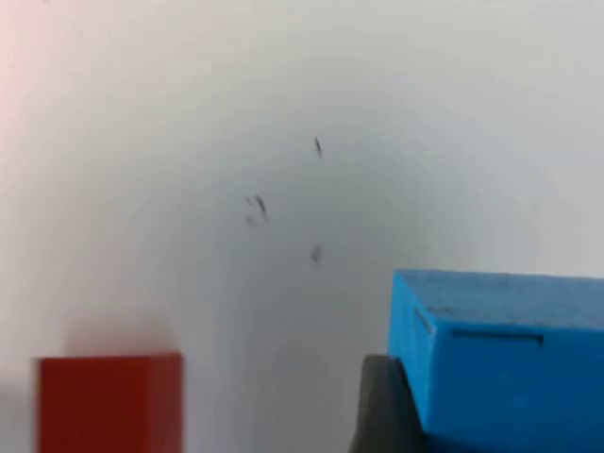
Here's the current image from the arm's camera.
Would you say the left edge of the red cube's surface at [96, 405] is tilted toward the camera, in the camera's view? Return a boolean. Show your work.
Normal (right, down, forward): x=-0.10, y=-0.15, z=-0.98
Result: False
